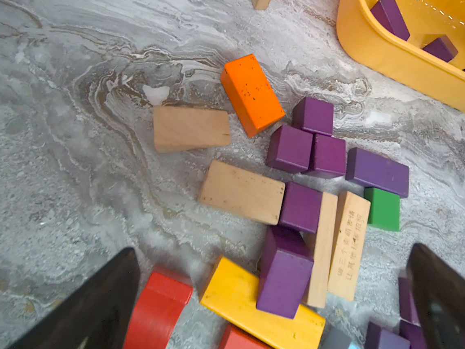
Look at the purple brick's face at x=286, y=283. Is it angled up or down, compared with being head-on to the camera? down
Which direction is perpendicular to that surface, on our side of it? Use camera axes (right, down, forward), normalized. x=0.05, y=0.25, z=-0.97
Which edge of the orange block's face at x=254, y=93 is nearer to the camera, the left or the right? left
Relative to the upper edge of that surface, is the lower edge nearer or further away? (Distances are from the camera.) nearer
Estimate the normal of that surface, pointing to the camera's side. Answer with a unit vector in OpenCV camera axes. x=0.18, y=-0.12, z=-0.98
